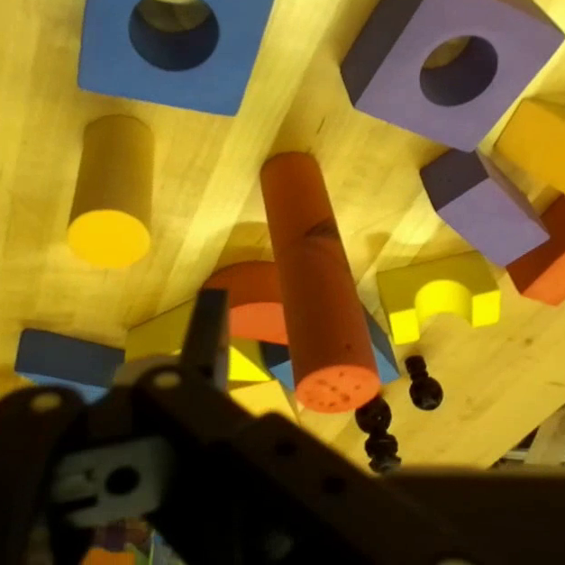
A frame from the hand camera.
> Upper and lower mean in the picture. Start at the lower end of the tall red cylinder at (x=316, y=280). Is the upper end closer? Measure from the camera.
no
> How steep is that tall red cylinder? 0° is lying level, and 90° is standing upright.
89 degrees
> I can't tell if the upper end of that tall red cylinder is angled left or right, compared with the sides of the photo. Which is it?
left
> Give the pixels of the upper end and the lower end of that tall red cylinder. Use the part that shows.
(x=285, y=153) and (x=347, y=410)
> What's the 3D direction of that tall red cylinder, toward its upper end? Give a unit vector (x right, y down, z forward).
x=-0.14, y=-0.73, z=0.67
